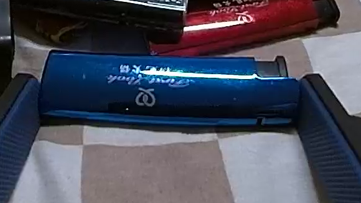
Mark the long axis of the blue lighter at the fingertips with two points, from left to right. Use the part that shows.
x=40, y=86 and x=299, y=90

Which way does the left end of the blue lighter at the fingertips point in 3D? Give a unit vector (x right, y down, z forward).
x=-1.00, y=-0.01, z=-0.04

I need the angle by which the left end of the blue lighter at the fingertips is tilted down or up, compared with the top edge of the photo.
1 deg up

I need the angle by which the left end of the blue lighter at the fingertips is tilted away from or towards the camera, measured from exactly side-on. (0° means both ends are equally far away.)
1 deg towards the camera

